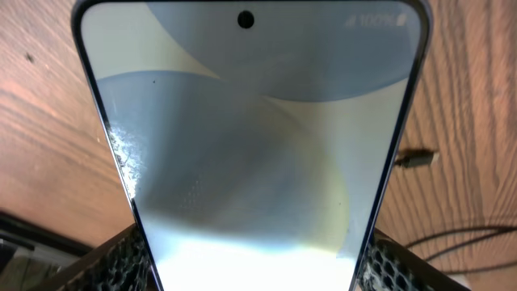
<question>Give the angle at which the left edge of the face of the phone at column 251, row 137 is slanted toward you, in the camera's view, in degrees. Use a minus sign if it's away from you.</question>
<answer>-5</answer>
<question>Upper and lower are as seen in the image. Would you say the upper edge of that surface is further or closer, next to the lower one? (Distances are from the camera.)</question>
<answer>Closer</answer>
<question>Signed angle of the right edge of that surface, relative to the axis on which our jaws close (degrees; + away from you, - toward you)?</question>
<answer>-2</answer>
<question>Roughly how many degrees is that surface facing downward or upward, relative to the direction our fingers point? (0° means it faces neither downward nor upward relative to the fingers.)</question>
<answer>Downward by 2°</answer>
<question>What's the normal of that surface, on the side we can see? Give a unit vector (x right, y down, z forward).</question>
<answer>[-0.05, 0.46, -0.88]</answer>
